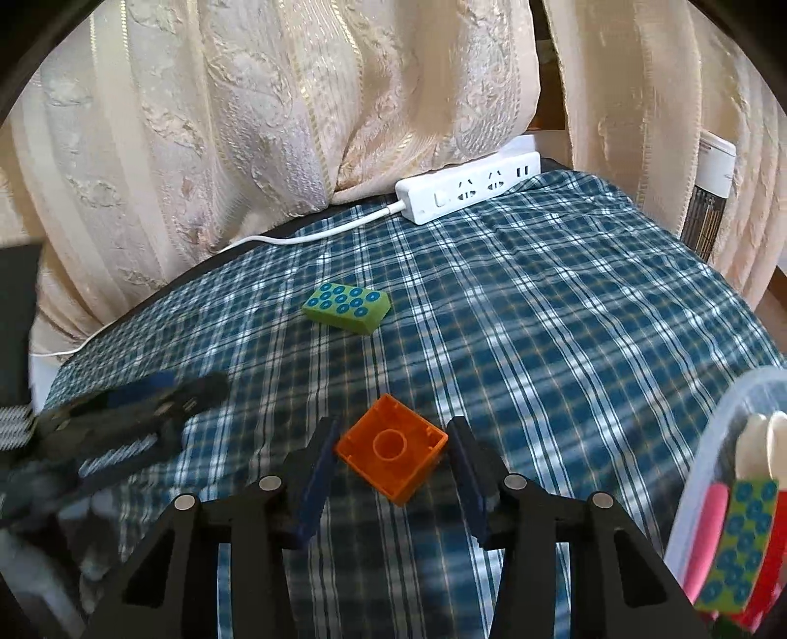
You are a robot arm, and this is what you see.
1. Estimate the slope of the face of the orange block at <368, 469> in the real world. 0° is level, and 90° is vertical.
11 degrees.
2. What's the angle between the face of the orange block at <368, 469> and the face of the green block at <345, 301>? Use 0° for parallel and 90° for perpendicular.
10 degrees.
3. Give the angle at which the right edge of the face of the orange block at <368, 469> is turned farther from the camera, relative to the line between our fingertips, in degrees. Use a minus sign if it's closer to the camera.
-6
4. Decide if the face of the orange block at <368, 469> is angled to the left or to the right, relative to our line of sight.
To the left.
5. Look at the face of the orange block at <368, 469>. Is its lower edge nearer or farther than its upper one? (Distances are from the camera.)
Nearer.
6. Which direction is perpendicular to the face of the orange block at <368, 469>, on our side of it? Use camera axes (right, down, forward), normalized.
x=-0.11, y=-0.61, z=-0.78
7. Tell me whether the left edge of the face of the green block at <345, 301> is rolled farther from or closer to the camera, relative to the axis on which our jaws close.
Farther from the camera.
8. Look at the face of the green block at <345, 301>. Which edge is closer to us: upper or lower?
The lower edge.
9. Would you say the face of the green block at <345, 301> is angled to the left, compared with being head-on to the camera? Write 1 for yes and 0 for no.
1
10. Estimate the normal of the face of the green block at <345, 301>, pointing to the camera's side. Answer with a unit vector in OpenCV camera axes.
x=-0.23, y=-0.69, z=-0.68
